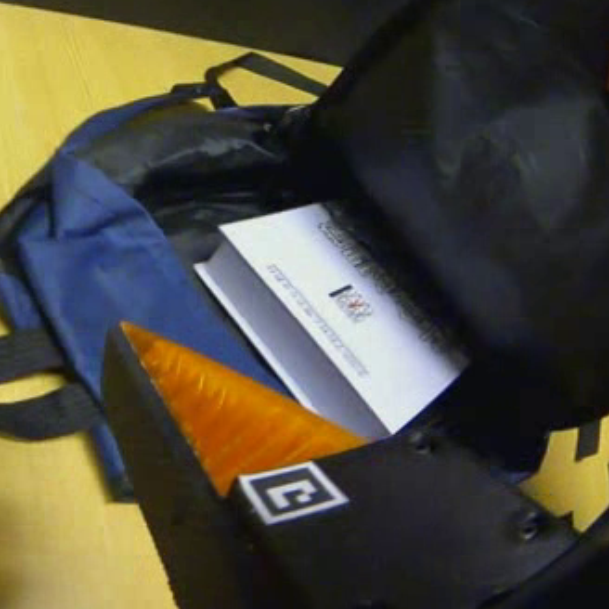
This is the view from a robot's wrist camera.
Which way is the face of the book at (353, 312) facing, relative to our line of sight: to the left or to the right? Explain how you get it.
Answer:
Normal (right, down, forward): x=0.58, y=-0.49, z=-0.65
Result: right
